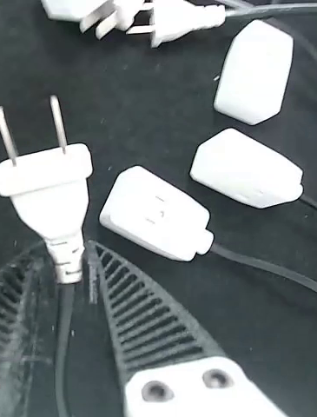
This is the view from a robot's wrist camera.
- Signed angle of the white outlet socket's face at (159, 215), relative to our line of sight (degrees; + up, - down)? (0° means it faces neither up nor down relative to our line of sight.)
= 2
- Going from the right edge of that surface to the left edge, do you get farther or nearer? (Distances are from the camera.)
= nearer
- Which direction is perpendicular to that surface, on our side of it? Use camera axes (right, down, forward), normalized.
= x=0.42, y=-0.05, z=-0.90
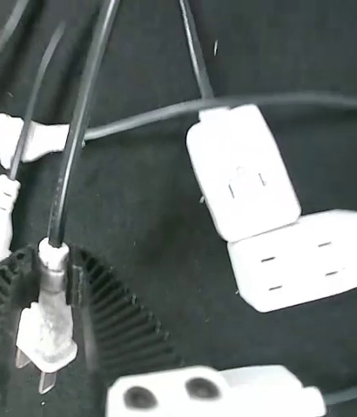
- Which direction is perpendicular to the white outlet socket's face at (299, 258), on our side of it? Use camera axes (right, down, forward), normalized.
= x=0.07, y=0.05, z=-1.00
